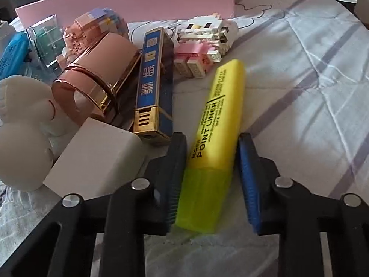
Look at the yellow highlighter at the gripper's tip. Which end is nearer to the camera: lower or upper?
The lower end.

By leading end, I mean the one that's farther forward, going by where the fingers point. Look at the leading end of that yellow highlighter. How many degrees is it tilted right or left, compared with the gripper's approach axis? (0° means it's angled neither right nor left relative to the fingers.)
14 degrees right.

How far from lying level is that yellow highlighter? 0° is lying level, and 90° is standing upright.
2 degrees.

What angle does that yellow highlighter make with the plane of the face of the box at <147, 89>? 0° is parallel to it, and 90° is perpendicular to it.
11 degrees.

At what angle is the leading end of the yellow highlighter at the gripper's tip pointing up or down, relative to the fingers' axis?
33 degrees up.

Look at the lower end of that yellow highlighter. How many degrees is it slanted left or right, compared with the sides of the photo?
12 degrees left.

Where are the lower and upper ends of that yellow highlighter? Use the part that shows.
<196, 231> and <233, 58>

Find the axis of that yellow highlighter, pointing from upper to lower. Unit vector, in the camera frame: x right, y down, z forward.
(-0.26, 0.86, -0.44)

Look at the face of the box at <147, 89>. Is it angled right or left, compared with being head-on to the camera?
Left.

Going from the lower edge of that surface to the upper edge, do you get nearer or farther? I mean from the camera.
Farther.

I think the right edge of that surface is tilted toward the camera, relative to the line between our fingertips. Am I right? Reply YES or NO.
YES

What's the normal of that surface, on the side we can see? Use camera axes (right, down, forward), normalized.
(-0.32, -0.34, -0.88)

